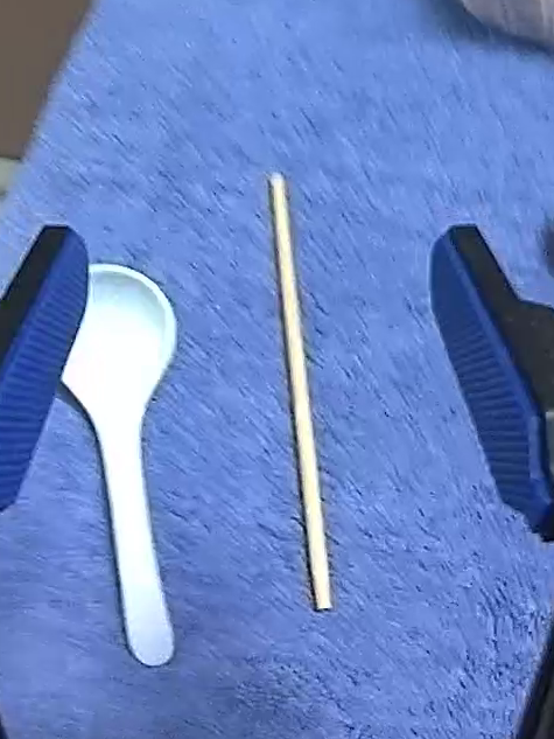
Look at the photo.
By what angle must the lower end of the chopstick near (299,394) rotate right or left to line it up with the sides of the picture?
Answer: Turn it 6 degrees left
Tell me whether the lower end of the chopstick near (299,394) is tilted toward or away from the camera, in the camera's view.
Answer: Toward the camera
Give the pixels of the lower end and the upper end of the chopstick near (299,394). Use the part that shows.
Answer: (323,610) and (275,173)
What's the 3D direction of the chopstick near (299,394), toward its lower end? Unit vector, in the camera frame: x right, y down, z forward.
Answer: x=0.08, y=0.91, z=-0.40
